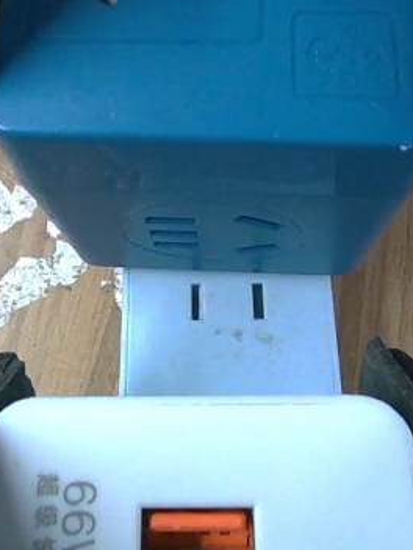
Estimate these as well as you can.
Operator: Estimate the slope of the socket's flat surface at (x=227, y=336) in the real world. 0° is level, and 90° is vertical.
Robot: 1 deg.
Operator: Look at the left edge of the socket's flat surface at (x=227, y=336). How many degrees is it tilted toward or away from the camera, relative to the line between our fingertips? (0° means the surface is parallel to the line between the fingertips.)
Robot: 2 deg away.
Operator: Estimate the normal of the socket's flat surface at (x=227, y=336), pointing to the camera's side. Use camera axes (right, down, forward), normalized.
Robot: [-0.02, -0.23, -0.97]
